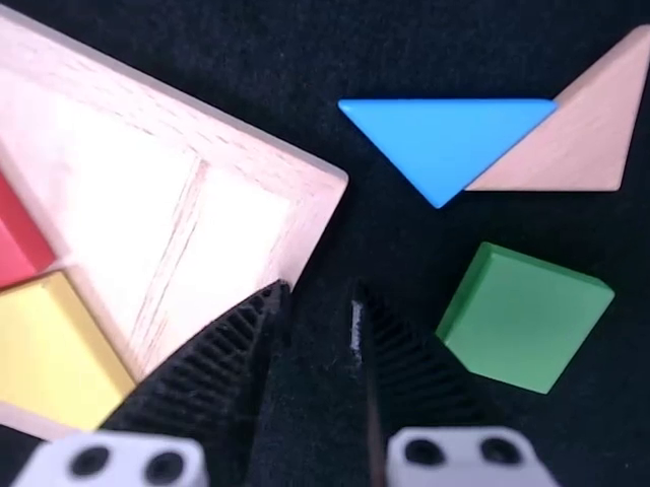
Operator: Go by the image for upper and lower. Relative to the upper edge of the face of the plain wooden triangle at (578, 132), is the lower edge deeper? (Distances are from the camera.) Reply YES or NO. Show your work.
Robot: Normal (right, down, forward): (-0.02, 0.43, -0.90)
Result: YES
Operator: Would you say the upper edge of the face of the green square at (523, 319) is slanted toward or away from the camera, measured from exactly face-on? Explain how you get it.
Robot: Normal (right, down, forward): (-0.03, 0.40, -0.92)
Result: Toward.
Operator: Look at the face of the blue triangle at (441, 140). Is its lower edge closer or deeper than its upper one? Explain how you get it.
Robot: Normal (right, down, forward): (-0.06, 0.41, -0.91)
Result: Deeper.
